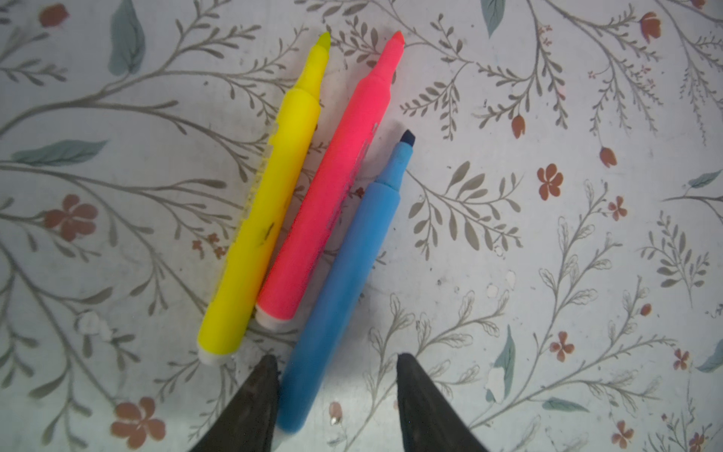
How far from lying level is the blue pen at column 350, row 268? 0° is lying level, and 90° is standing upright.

3 degrees

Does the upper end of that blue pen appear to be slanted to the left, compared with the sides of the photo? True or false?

false

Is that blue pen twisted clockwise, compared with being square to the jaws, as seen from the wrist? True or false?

true

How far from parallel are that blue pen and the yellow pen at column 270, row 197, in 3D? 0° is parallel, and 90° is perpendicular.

8 degrees

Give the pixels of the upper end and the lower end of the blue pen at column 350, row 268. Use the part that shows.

column 410, row 131 and column 279, row 428

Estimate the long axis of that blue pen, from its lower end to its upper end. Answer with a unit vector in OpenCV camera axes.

[0.42, -0.89, 0.16]

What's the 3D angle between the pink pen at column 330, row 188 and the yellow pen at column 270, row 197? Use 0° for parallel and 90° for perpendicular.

6 degrees

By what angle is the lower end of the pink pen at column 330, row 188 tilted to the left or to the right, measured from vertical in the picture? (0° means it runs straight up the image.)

to the left by 24 degrees

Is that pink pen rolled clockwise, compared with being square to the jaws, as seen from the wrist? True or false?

true

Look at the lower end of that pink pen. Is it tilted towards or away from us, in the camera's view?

towards us

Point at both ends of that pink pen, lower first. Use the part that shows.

column 267, row 328 and column 400, row 31

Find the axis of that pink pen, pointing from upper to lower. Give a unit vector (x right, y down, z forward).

[-0.41, 0.90, -0.11]

